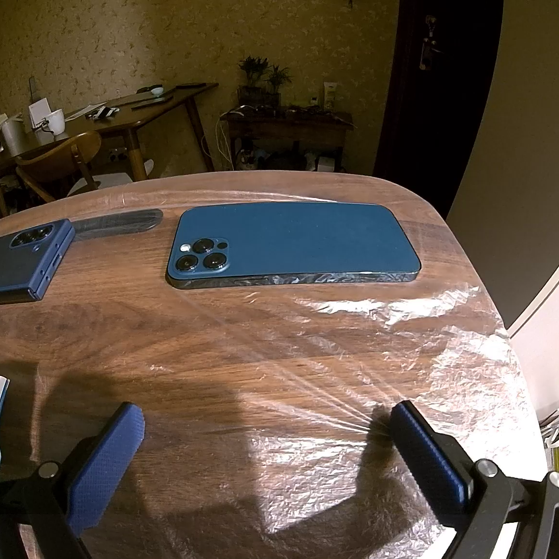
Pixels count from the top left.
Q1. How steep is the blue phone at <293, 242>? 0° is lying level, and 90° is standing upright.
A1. 1 degree.

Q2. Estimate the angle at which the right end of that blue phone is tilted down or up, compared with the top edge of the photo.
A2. Down by 1 degree.

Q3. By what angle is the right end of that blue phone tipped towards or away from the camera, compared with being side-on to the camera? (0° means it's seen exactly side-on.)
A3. Away from the camera by 6 degrees.

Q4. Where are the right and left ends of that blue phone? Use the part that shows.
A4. <421, 249> and <165, 246>

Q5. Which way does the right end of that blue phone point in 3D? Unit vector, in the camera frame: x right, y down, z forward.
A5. [1.00, 0.00, 0.04]

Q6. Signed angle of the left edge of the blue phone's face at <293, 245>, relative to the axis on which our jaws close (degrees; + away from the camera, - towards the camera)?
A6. 0

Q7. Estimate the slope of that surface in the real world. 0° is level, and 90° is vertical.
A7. 1 degree.

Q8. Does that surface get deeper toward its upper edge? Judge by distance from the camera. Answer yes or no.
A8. Yes.

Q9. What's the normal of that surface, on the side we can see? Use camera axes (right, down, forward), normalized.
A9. [0.03, -0.69, -0.73]

